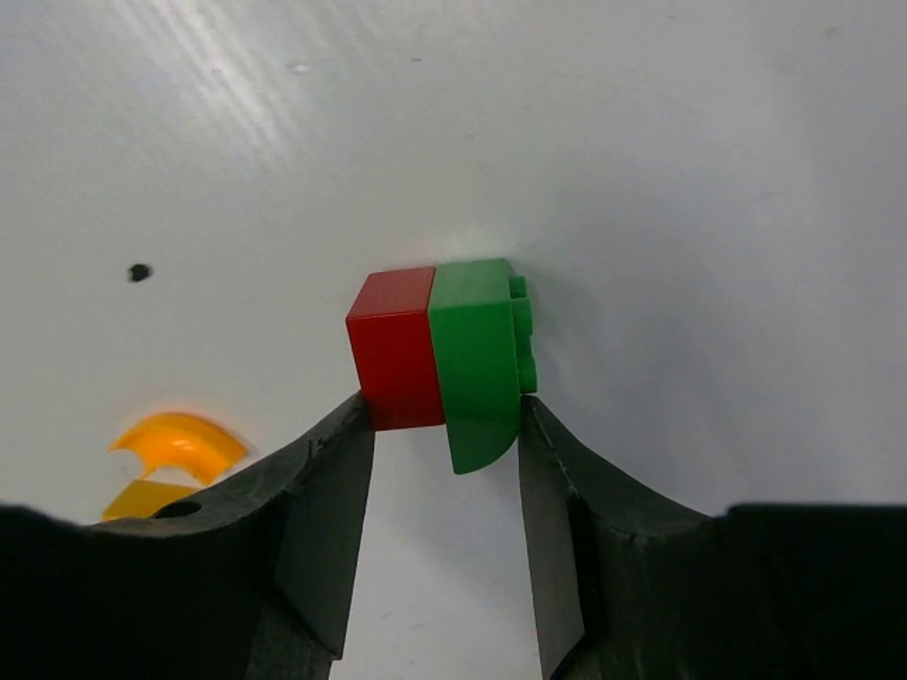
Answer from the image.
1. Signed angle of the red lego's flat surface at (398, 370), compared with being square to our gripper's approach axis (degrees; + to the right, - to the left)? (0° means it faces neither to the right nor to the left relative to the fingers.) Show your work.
Normal (right, down, forward): [-0.04, 0.42, -0.91]
Fingers: [0.02, -0.77, 0.64]
Result: 0
